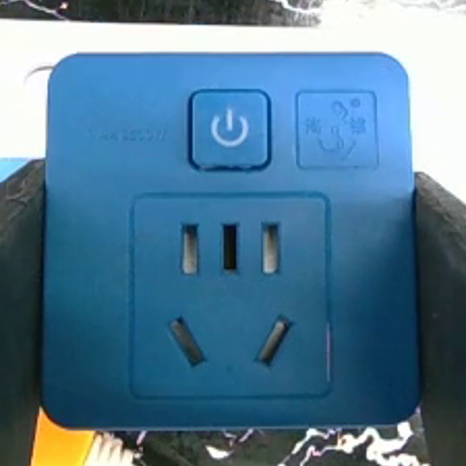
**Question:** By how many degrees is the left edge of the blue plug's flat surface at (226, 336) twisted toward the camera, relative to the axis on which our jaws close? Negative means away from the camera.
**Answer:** 0

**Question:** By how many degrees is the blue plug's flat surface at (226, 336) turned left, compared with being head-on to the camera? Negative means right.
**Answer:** 1

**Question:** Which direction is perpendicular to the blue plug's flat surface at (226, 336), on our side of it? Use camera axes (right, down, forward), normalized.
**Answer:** x=0.00, y=0.01, z=-1.00

